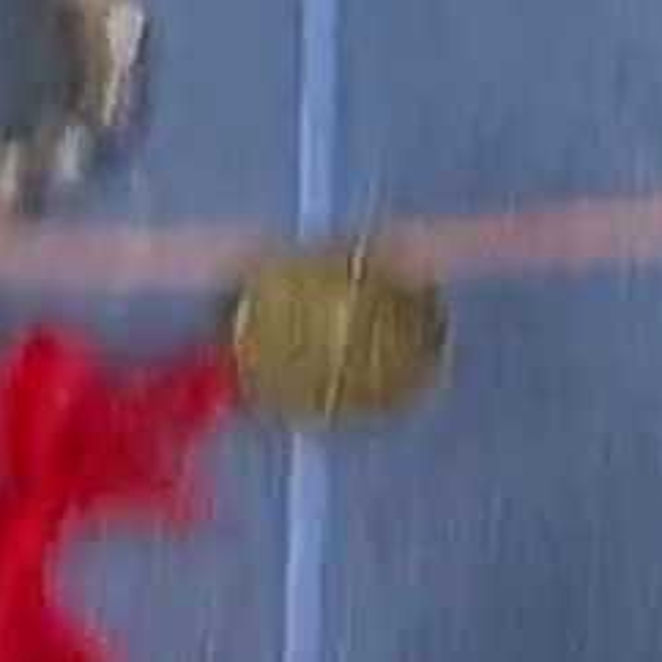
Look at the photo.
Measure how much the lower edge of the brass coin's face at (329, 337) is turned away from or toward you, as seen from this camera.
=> 7 deg toward me.
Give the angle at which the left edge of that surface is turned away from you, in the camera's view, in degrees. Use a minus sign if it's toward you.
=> 16
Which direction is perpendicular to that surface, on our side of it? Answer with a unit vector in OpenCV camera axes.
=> (-0.27, -0.12, -0.95)
